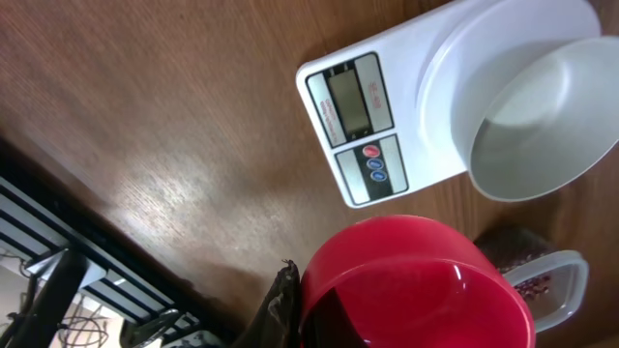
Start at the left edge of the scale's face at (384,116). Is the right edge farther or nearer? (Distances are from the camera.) Farther.
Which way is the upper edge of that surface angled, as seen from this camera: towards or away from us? Towards.
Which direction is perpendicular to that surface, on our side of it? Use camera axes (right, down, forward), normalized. x=0.07, y=0.60, z=-0.80
